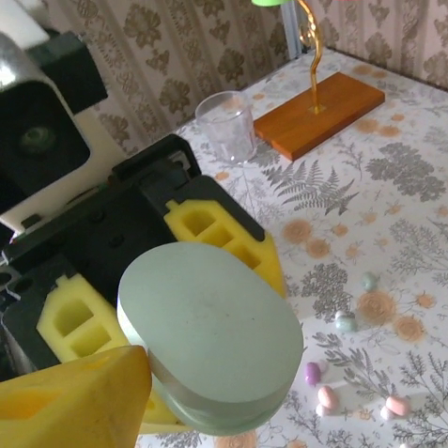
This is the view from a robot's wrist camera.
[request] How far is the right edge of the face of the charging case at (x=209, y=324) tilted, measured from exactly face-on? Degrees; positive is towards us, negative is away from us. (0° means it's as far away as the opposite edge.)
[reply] -4
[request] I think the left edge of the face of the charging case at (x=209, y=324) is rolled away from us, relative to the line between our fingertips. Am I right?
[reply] No
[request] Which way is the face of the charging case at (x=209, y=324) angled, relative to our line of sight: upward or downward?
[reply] Upward
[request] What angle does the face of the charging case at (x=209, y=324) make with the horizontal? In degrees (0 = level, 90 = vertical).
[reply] 25°
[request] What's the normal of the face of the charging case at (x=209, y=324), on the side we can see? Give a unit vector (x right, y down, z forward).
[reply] x=0.09, y=-0.77, z=-0.63
